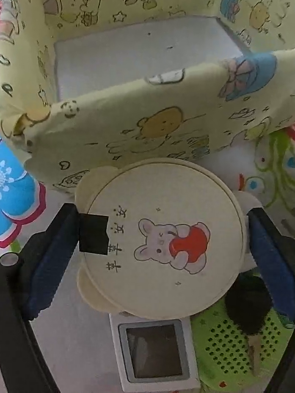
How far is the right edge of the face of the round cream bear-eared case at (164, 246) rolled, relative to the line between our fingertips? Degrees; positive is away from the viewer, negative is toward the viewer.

-1

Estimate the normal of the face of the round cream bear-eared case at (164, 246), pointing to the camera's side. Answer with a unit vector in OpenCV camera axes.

[-0.05, -0.10, -0.99]

